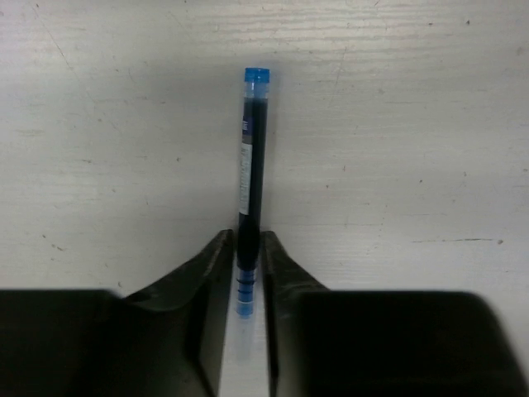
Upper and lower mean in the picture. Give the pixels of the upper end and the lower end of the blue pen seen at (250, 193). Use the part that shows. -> (258, 68) and (243, 316)
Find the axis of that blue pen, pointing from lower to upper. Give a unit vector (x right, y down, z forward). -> x=0.07, y=-0.94, z=-0.35
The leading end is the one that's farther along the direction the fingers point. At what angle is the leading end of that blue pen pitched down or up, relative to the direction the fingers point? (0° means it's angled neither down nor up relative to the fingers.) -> 60 deg up
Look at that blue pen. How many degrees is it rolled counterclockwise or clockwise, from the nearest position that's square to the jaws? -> 5 deg clockwise
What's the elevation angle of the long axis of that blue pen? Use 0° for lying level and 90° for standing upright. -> 0 deg
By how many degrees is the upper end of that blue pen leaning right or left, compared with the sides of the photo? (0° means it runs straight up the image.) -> 4 deg right
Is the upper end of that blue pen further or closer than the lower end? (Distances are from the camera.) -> closer
